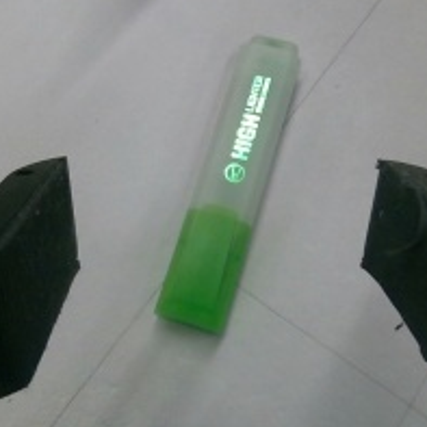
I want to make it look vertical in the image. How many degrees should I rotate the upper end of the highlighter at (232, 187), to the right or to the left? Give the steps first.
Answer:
Ends: upper (281, 39); lower (186, 324)
Result: Turn it 18 degrees to the left
